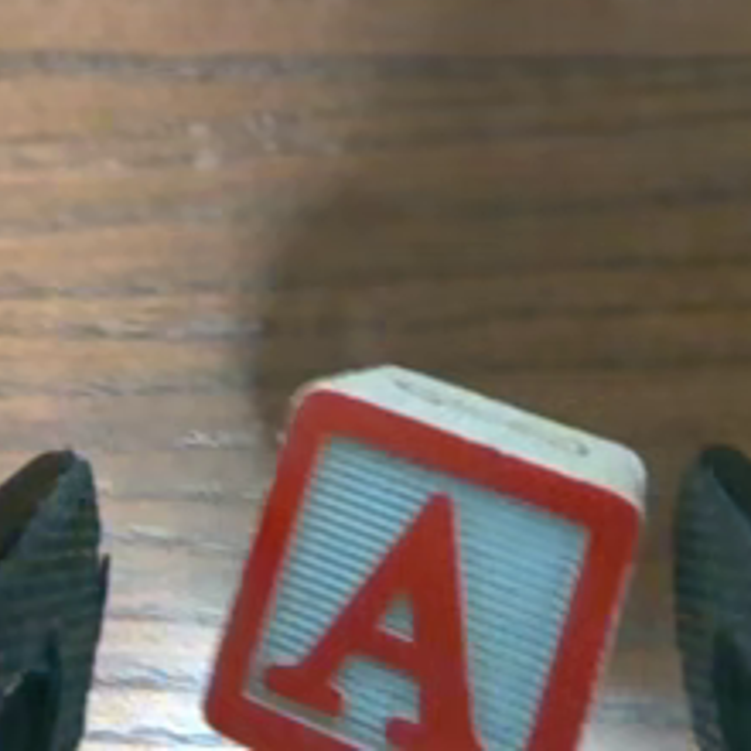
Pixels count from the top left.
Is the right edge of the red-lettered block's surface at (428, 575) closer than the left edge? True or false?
True

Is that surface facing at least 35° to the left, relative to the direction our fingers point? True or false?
False

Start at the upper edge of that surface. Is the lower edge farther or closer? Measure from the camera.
Farther

